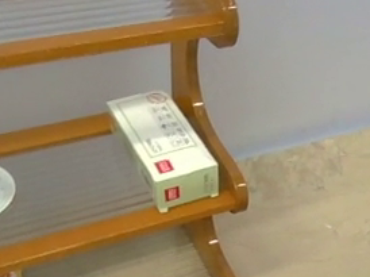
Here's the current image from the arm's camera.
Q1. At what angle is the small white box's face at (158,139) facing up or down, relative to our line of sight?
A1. Up by 51 degrees

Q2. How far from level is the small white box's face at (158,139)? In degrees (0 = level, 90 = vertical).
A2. 2 degrees

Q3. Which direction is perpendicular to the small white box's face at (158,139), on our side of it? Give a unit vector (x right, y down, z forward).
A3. x=-0.02, y=-0.78, z=-0.63

